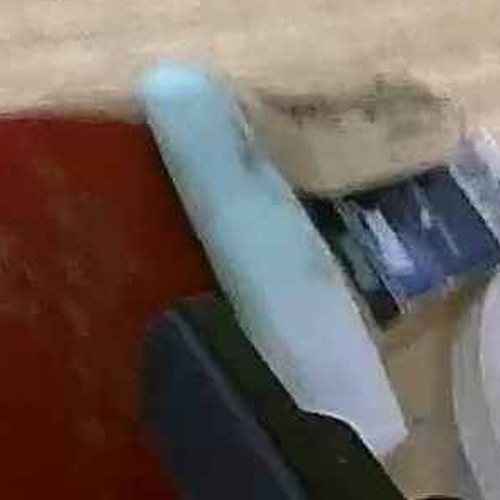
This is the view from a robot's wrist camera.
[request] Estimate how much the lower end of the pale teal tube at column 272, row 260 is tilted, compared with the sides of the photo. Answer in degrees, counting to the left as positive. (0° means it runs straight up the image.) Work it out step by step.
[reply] Ends: lower column 378, row 459; upper column 155, row 64
Result: -29
